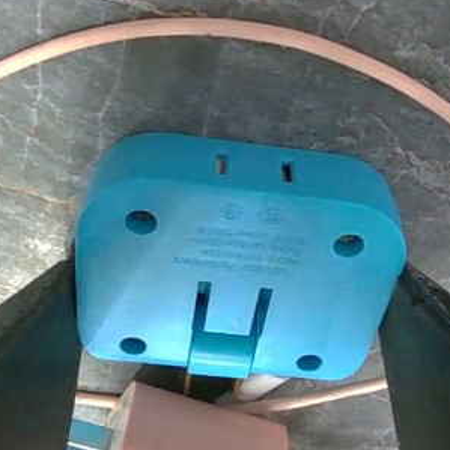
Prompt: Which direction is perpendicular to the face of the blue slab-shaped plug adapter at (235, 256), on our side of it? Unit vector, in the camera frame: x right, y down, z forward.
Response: (-0.02, 0.62, -0.78)

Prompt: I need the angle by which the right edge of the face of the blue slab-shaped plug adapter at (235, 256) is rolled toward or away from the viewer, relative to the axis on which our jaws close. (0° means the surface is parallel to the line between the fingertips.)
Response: 0 deg

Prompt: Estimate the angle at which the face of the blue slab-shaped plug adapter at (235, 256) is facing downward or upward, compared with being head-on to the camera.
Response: down by 41 deg

